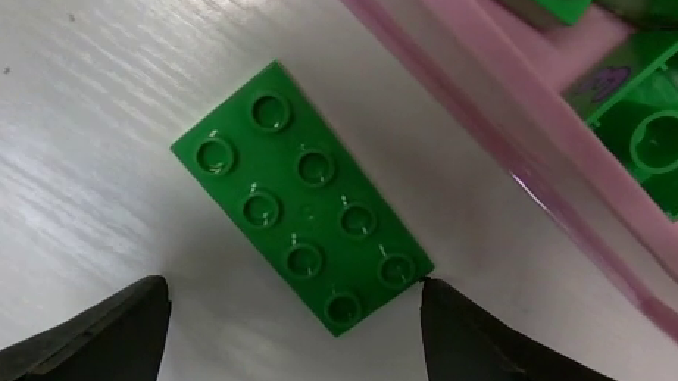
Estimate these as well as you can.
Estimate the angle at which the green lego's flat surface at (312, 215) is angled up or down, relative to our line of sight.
Down by 12 degrees
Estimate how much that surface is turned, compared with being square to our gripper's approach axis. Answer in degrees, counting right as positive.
4
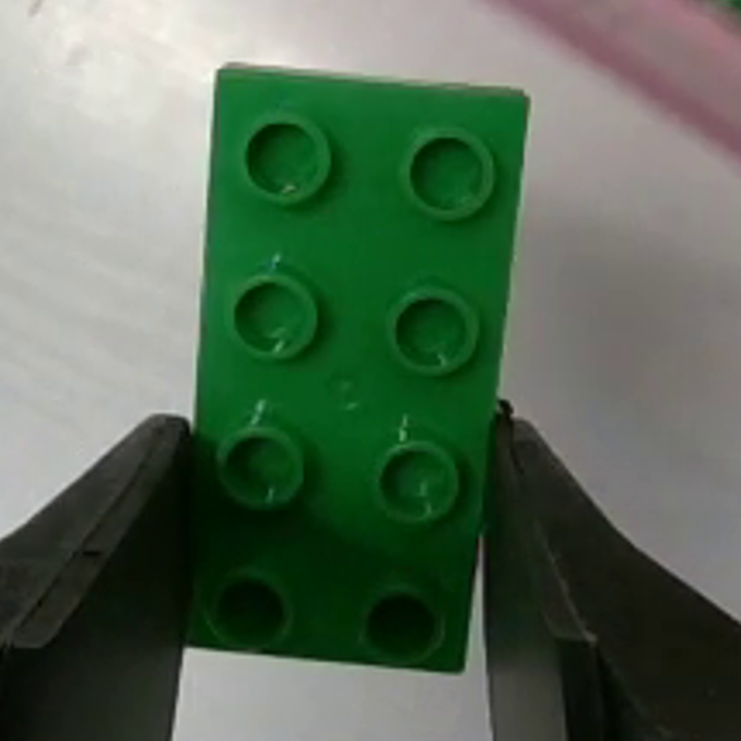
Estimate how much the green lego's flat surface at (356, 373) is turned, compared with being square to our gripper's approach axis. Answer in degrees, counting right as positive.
-3
